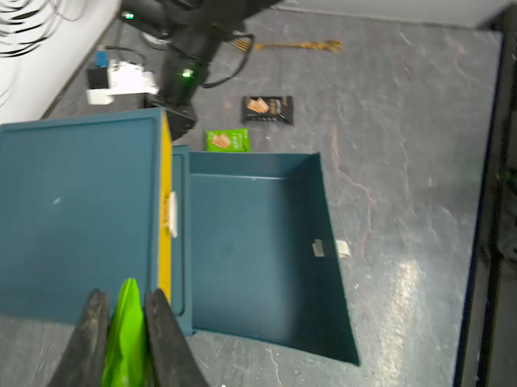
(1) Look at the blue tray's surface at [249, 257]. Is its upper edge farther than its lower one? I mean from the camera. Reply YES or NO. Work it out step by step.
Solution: Normal (right, down, forward): (0.15, -0.35, -0.92)
Result: YES
